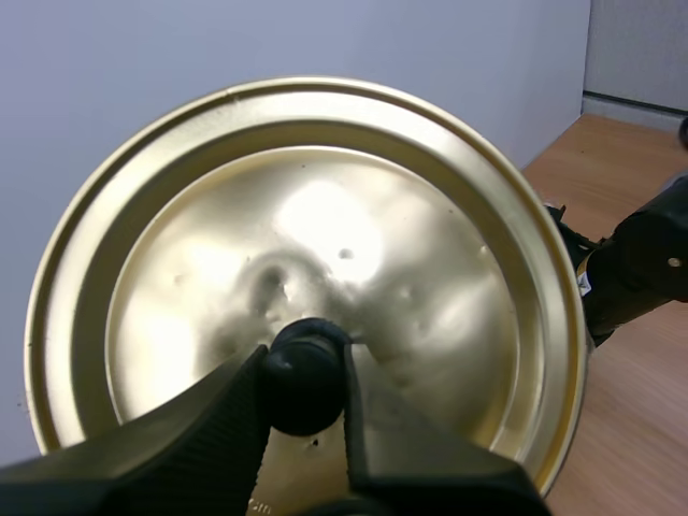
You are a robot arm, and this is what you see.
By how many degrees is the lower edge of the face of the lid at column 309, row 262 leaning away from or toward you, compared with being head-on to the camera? 0°
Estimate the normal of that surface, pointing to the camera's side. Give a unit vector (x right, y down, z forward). x=0.00, y=-0.01, z=-1.00
